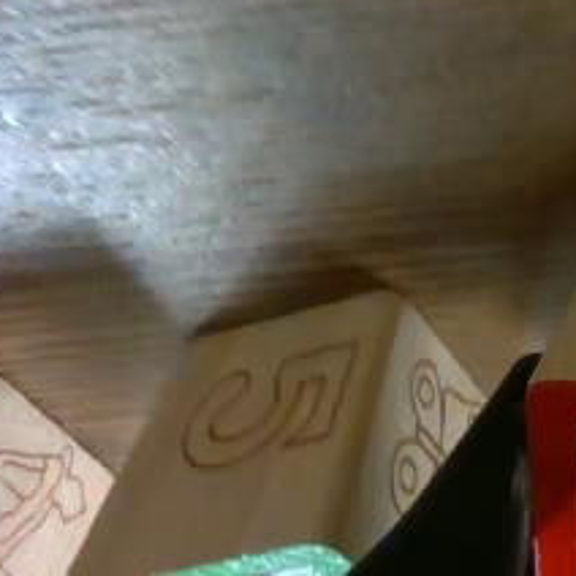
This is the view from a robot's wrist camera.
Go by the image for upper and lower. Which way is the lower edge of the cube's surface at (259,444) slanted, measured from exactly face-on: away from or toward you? toward
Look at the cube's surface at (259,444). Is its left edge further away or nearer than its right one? further away
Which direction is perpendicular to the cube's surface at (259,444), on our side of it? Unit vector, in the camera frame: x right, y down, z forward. x=-0.49, y=-0.68, z=-0.55
